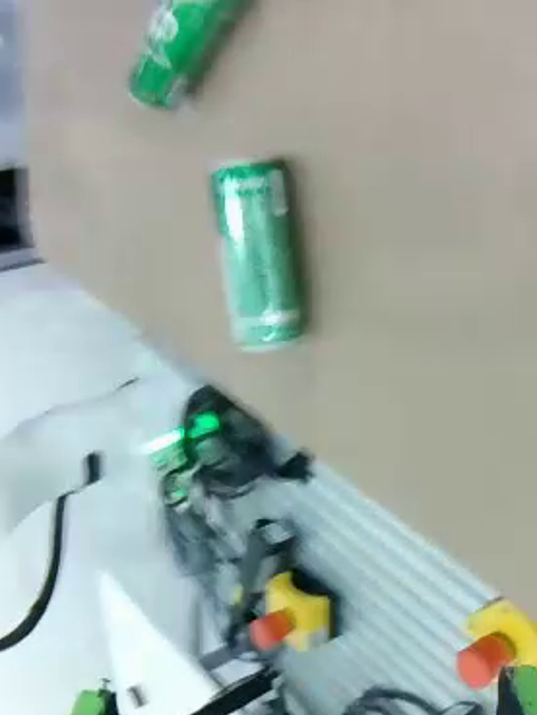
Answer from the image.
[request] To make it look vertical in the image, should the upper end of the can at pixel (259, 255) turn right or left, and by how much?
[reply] turn it right by 8 degrees
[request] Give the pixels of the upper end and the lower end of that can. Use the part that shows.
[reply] (247, 161) and (272, 348)
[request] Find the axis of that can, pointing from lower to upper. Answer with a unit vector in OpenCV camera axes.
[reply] [-0.14, -0.97, -0.18]
